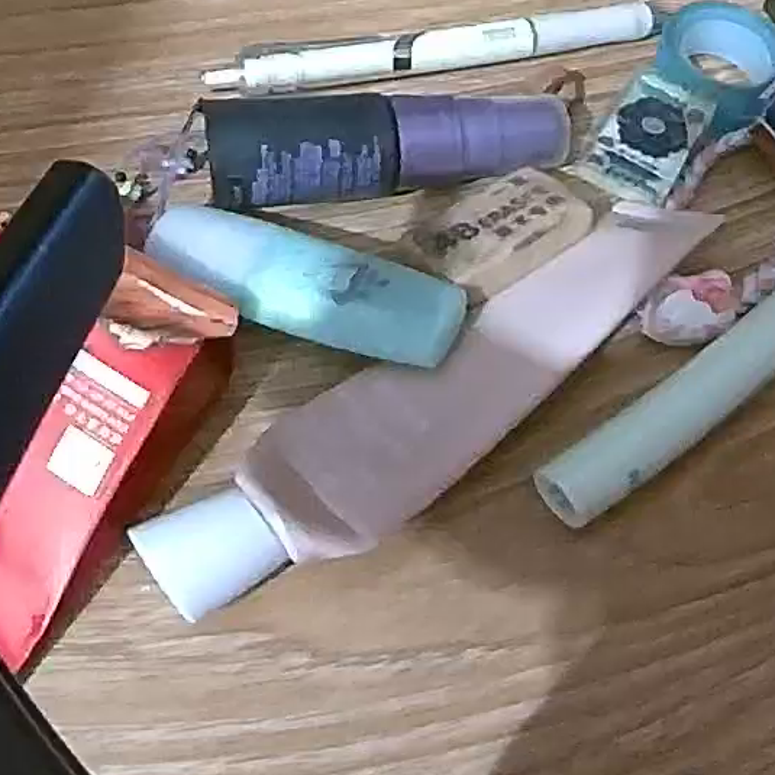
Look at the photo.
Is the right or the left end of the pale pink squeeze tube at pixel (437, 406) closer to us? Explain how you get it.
Ends: left (157, 583); right (700, 197)
Axis, right to left (right, down, forward): x=-0.79, y=0.56, z=-0.25
Result: left
